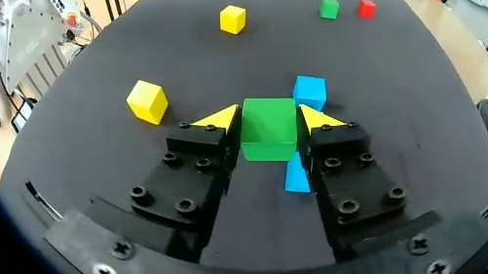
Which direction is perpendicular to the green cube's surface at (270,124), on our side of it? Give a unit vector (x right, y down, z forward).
x=-0.13, y=-0.40, z=-0.91
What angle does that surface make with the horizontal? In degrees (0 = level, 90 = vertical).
7°
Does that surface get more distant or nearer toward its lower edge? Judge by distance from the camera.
Nearer
